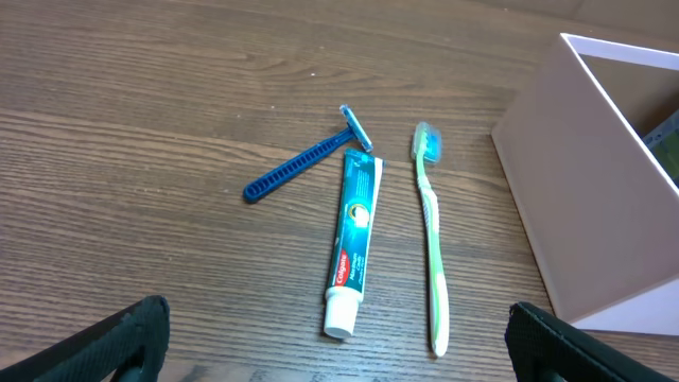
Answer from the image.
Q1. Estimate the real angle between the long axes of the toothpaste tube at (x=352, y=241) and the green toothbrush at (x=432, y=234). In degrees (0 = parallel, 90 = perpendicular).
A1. 5°.

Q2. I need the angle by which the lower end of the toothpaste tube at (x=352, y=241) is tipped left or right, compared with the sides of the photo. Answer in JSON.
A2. {"direction": "left", "degrees": 9}

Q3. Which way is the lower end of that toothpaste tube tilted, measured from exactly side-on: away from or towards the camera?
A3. Towards.

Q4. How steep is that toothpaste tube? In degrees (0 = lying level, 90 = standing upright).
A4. 3°.

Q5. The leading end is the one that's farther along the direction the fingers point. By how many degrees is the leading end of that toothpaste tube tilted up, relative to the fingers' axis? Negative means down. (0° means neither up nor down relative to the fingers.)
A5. 22

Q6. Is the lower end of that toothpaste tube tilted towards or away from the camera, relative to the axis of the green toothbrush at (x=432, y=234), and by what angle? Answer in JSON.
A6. {"direction": "towards", "degrees": 3}

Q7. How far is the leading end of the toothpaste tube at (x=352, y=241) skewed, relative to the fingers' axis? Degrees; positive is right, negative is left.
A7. 9

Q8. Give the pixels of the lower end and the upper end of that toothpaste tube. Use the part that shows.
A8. (x=337, y=337) and (x=366, y=151)

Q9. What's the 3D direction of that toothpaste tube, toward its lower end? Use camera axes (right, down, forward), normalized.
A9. x=-0.15, y=0.73, z=-0.66

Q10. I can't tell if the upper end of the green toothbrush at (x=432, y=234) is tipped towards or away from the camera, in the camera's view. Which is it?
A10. Away.

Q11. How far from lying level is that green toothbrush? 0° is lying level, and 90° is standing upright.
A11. 0°.

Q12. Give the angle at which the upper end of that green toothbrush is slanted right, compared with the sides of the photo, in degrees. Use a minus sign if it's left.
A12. -5

